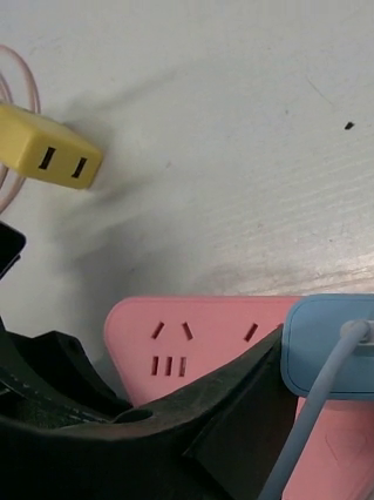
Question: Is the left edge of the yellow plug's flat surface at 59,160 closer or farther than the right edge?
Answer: Closer.

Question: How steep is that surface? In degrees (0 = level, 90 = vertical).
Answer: 90°.

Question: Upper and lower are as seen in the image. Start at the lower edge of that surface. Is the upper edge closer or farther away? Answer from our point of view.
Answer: Closer.

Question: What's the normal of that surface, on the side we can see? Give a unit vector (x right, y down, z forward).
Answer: [0.64, 0.45, -0.63]

